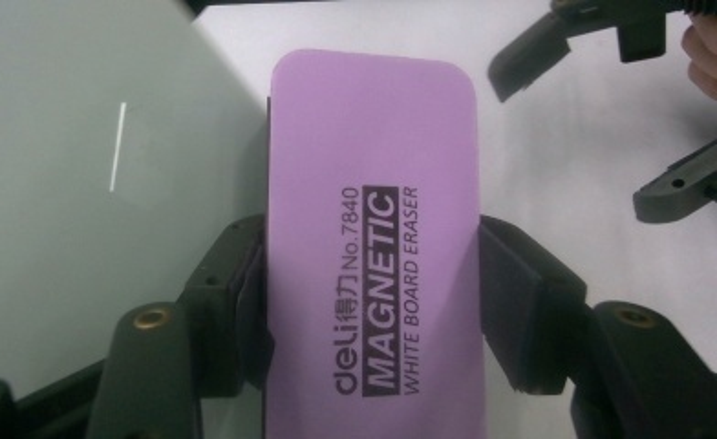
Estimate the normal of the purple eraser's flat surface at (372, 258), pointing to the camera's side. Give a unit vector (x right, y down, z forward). (0.23, -0.12, -0.97)
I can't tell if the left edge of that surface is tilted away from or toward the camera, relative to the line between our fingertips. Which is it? Toward
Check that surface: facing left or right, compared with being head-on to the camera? Right
